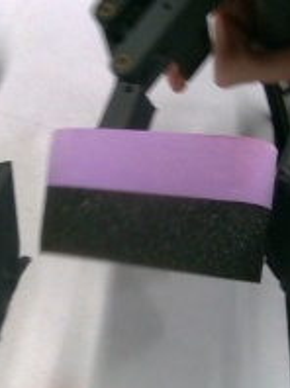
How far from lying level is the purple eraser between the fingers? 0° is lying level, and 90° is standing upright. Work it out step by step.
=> Ends: right x=275, y=173; left x=50, y=159
Axis, left to right (right, down, forward): [0.99, 0.08, -0.13]
Up: [0.27, -0.61, -0.74]
Result: 18°
